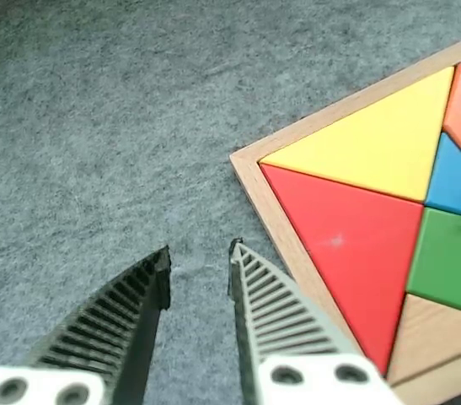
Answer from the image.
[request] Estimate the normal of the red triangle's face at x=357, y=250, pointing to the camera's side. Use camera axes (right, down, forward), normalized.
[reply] x=-0.17, y=-0.35, z=-0.92
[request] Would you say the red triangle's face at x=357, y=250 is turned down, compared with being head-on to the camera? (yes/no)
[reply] no
